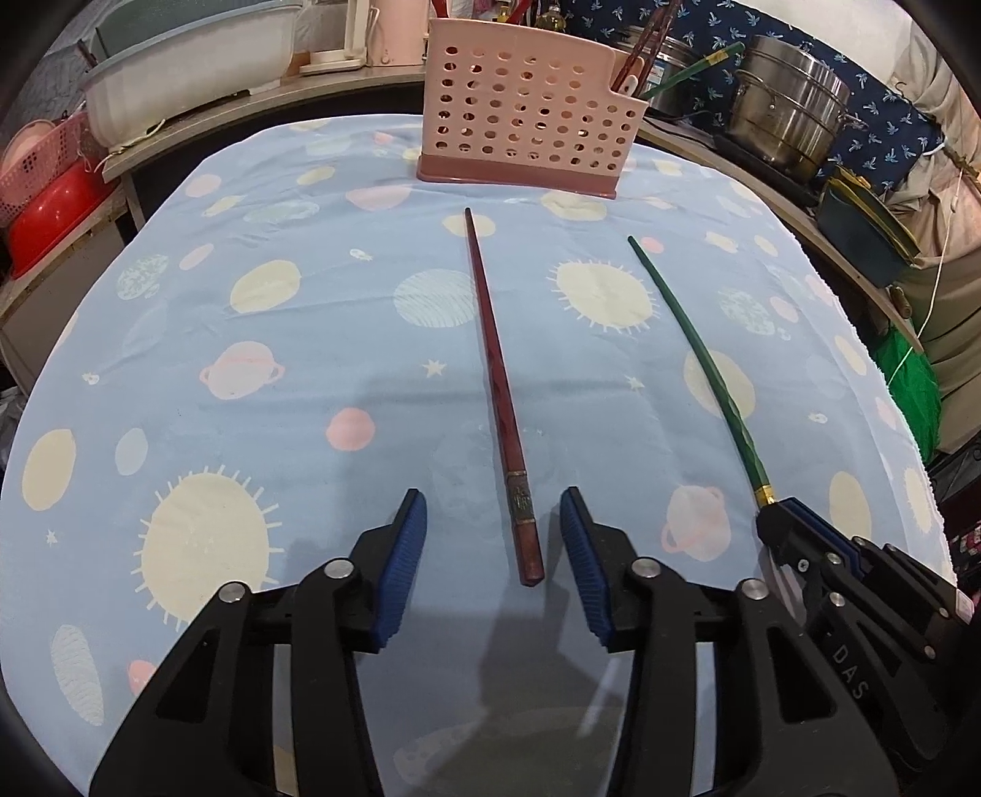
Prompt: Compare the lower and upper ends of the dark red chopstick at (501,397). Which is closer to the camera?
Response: lower

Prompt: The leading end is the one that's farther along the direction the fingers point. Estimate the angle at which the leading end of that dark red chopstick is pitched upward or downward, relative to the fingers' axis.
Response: 40 degrees up

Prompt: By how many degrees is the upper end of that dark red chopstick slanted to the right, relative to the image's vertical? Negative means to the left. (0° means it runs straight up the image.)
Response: -10

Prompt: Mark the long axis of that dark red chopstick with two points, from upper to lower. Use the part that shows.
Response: (466,208) and (534,586)

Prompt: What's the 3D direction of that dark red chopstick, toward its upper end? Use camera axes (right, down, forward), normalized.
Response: (-0.13, -0.81, 0.57)

